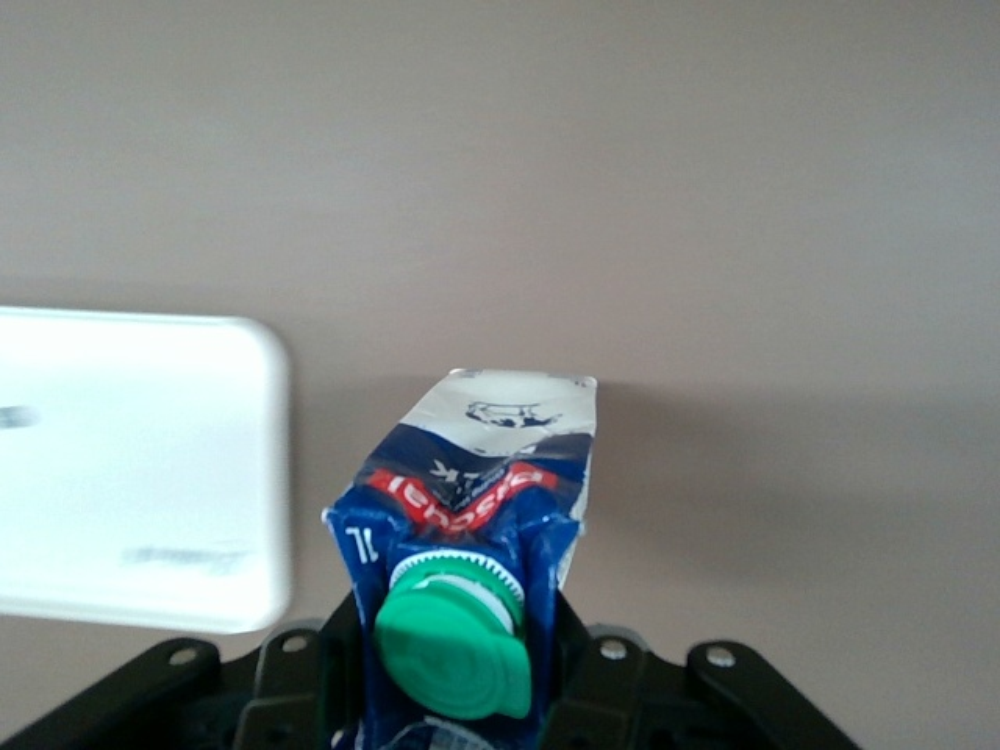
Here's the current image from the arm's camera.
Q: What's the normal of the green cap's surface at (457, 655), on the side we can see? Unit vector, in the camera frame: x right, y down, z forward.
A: [-0.22, 0.14, -0.97]
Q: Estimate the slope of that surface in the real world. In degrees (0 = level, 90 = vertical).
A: 8 degrees
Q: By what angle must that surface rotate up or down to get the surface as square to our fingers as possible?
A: turn it up by 2 degrees
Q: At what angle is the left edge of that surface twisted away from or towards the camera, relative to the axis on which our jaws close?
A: away from the camera by 13 degrees
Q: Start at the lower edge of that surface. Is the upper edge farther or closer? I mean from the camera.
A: closer
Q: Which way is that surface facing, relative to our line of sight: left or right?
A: left
